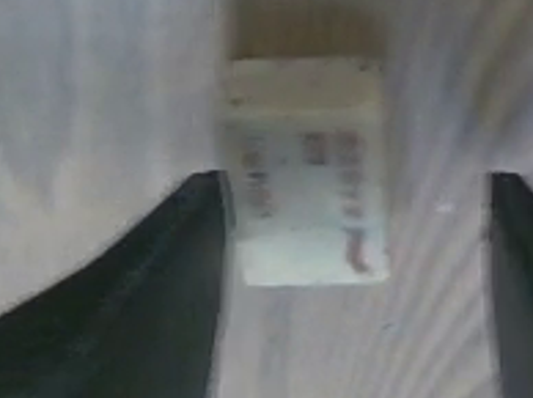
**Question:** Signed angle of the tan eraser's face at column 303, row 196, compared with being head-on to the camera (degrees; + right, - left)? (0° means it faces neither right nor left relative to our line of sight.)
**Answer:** -7

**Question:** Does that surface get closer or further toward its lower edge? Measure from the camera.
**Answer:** further

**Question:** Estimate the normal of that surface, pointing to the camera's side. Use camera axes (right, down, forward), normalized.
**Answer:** (-0.12, 0.63, -0.76)

